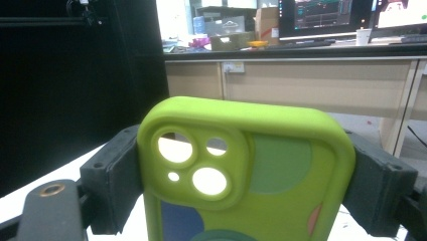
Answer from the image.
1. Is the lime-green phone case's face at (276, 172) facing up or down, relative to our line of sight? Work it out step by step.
Normal (right, down, forward): x=-0.12, y=0.30, z=-0.95
Result: Down.
